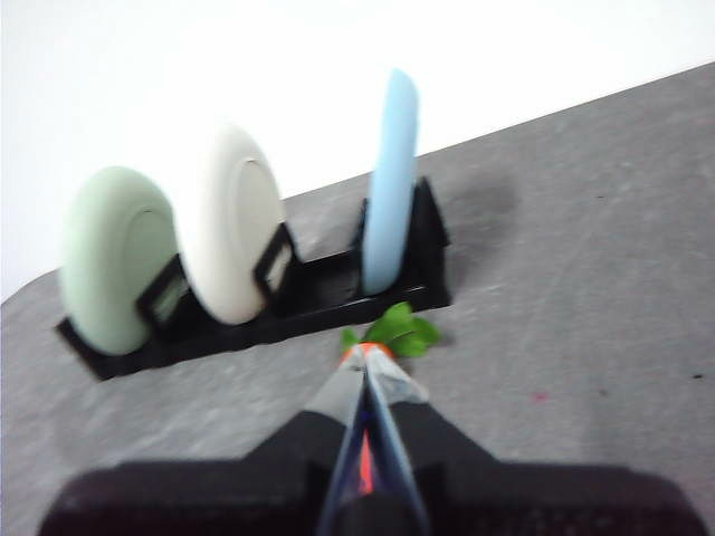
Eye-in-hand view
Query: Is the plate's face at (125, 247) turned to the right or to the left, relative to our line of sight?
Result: To the right
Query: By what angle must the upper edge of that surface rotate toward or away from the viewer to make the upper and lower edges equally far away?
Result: Turn it 3° away from the viewer
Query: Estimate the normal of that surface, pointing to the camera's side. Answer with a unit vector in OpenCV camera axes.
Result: [0.98, 0.05, -0.19]
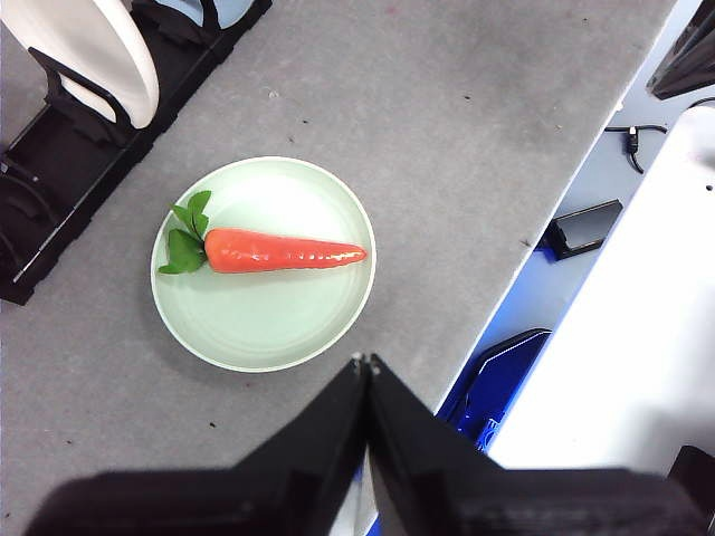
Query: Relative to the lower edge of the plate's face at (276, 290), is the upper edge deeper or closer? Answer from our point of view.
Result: Deeper
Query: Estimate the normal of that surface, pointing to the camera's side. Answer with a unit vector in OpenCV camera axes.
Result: [-0.06, -0.28, -0.96]
